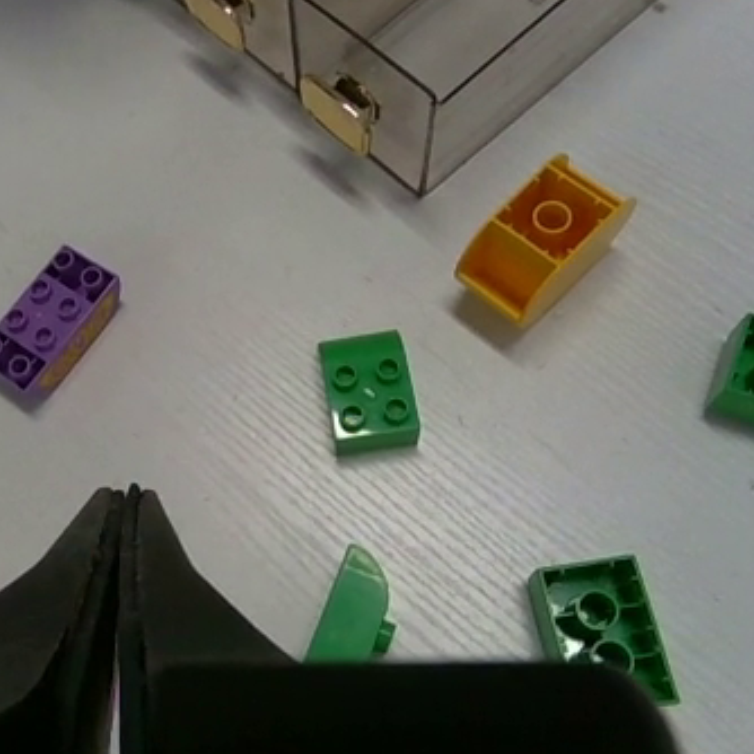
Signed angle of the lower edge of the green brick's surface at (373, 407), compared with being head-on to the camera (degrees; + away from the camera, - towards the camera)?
-21

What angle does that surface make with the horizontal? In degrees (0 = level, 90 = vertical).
0°

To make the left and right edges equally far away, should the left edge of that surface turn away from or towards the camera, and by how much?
turn it away from the camera by 1°

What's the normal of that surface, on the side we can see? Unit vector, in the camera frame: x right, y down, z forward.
x=0.01, y=-0.39, z=-0.92

